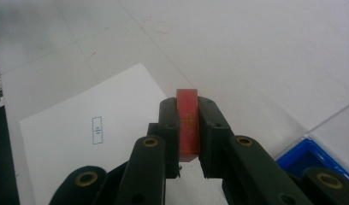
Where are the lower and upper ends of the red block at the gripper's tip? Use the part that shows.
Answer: (189, 161) and (188, 88)
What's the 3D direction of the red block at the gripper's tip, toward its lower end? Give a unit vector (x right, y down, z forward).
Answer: x=-0.01, y=0.89, z=-0.45
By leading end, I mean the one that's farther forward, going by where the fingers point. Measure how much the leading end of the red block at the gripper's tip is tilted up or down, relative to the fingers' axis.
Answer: 45 deg up.
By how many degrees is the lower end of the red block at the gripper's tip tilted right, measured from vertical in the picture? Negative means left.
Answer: 1
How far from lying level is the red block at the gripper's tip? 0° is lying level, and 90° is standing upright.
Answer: 4 deg.
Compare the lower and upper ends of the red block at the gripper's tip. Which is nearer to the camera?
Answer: Lower.
